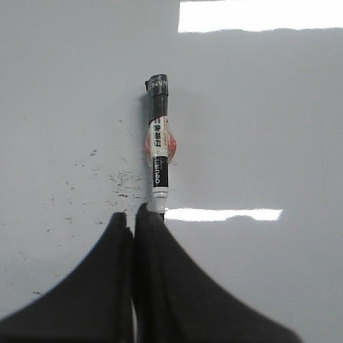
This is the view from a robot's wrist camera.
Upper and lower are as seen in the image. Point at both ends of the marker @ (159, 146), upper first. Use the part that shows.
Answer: (158, 74) and (161, 218)
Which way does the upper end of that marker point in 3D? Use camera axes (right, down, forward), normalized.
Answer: [-0.02, -0.99, 0.16]
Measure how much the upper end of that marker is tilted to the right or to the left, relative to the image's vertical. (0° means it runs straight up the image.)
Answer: To the left by 1°
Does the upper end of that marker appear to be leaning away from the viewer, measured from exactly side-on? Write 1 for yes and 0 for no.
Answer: 1
